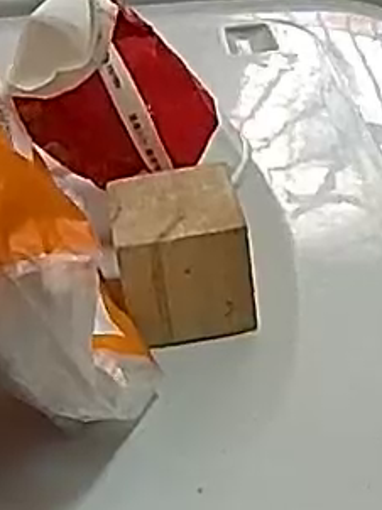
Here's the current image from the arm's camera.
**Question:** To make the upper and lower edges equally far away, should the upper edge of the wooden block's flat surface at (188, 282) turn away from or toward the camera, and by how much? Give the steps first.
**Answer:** Normal (right, down, forward): (0.15, 0.45, -0.88)
Result: Turn it 29 degrees away from the camera

